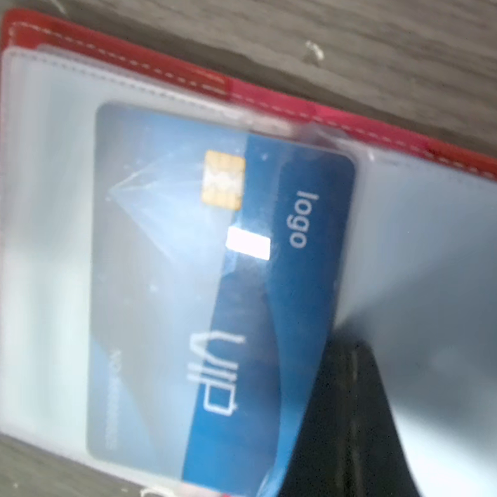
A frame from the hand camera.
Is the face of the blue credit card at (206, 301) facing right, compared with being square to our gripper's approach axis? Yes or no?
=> No.
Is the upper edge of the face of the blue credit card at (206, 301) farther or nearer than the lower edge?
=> Nearer.
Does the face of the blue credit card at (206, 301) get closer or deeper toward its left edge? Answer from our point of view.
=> Deeper.
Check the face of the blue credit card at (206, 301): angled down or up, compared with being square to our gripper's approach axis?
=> Up.
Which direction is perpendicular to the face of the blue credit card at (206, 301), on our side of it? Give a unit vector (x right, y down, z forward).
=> (-0.36, 0.40, -0.84)
